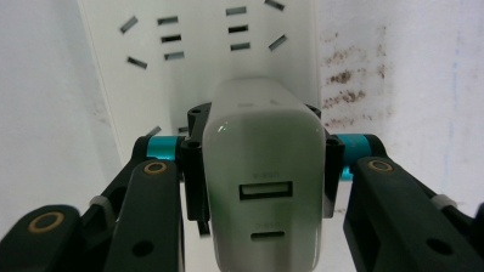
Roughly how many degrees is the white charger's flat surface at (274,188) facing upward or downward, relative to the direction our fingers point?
1° upward
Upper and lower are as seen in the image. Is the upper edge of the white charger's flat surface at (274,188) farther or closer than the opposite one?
closer
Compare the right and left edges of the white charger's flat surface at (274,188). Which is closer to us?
the left edge
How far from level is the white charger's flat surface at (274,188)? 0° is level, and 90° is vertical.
1°
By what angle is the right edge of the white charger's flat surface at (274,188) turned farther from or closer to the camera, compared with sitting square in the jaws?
1° farther from the camera
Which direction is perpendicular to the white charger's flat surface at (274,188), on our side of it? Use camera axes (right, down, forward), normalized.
[0.08, 0.34, -0.94]
